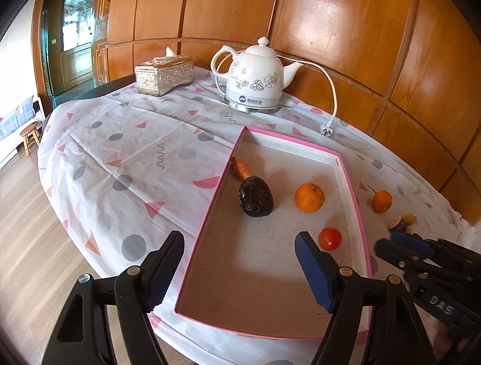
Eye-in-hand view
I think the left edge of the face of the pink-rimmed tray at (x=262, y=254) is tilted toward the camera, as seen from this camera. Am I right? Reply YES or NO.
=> YES
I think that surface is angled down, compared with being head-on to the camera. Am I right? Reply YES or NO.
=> NO
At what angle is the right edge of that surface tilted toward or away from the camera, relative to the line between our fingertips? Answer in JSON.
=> {"direction": "away", "degrees": 8}
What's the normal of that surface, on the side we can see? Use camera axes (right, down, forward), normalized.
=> x=0.16, y=-0.69, z=-0.70
